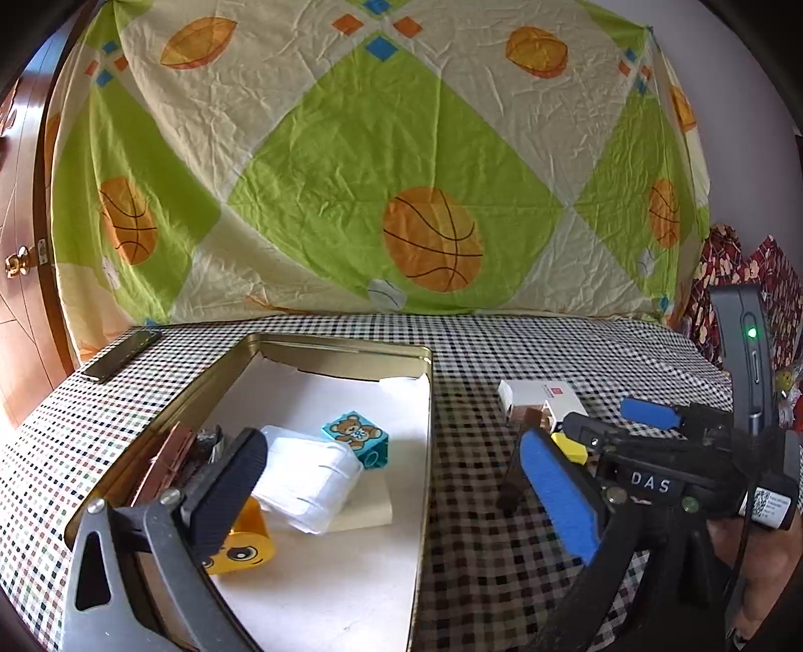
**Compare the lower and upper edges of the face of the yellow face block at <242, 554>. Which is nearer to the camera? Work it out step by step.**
Normal (right, down, forward): [0.53, 0.32, -0.78]
Result: the upper edge

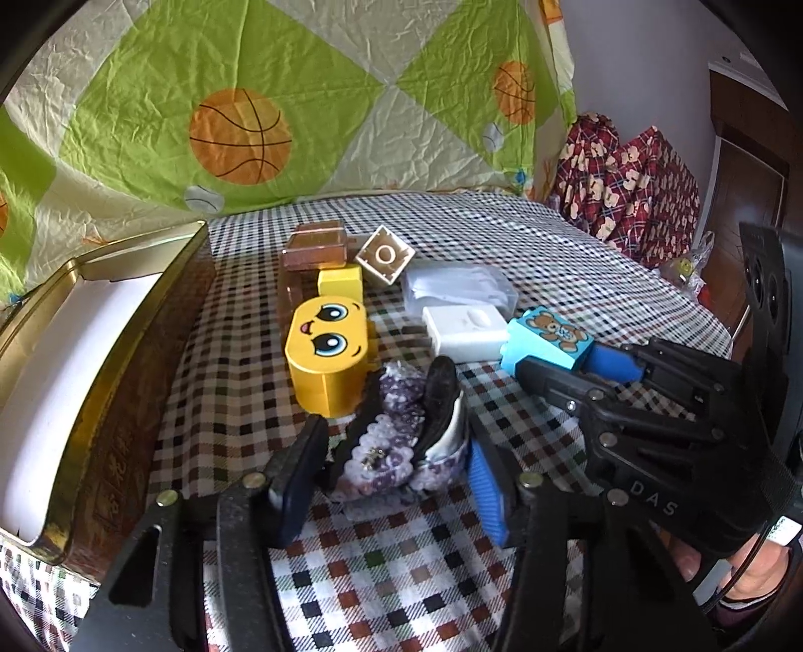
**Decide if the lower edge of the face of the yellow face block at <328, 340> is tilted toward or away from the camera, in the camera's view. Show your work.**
Normal (right, down, forward): [0.10, -0.80, -0.59]
Result: toward the camera

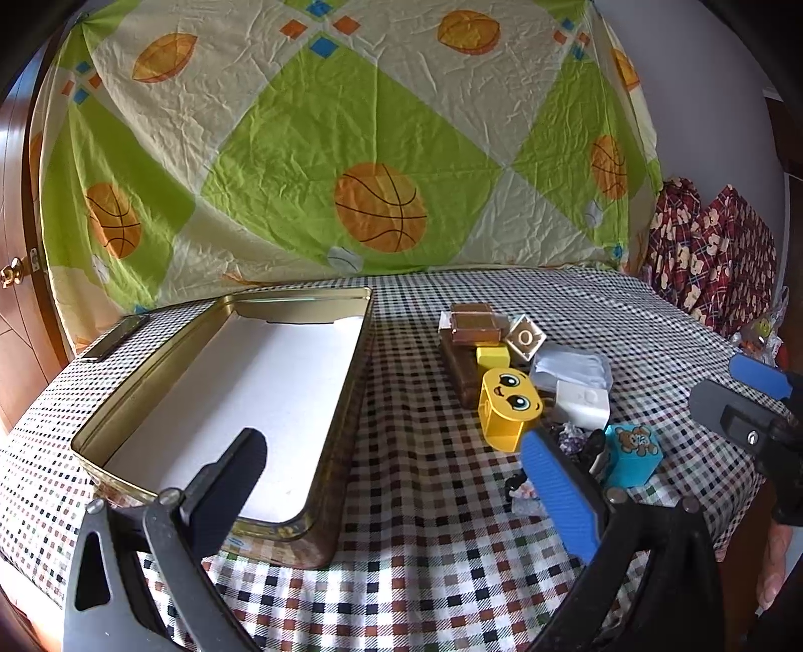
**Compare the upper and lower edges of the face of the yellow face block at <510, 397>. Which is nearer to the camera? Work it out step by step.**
Normal (right, down, forward): [-0.03, -0.90, -0.43]
Result: the lower edge

